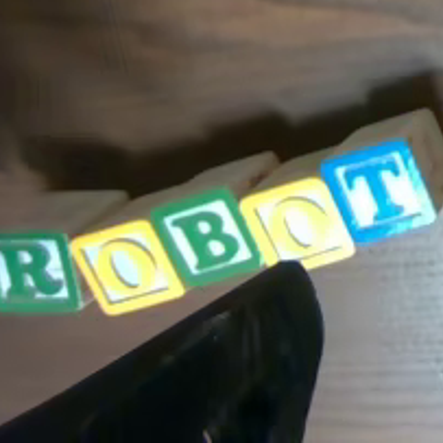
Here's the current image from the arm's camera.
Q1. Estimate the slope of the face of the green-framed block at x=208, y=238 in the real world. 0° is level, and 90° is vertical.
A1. 2 deg

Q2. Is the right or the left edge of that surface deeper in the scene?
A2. left

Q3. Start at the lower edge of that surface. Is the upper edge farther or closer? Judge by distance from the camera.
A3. closer

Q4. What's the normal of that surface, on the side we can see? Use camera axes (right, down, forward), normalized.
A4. [-0.51, 0.43, -0.75]

